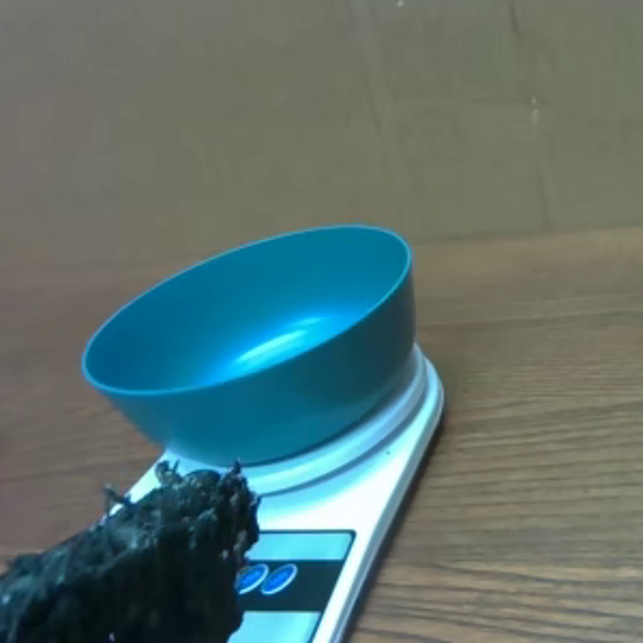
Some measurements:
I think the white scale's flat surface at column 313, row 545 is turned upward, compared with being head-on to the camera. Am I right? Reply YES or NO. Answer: YES
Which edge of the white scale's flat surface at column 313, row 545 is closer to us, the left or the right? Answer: right
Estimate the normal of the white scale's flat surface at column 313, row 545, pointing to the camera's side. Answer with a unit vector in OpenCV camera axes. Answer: x=-0.34, y=-0.79, z=-0.51
